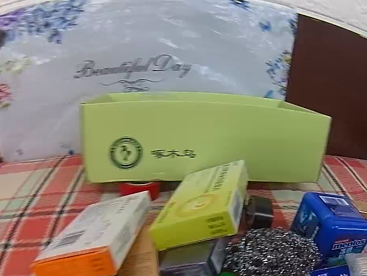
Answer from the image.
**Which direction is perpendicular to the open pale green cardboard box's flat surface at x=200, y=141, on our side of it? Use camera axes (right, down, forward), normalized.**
(0.07, 0.26, -0.96)

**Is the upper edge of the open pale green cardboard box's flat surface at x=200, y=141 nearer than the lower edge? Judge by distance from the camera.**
yes

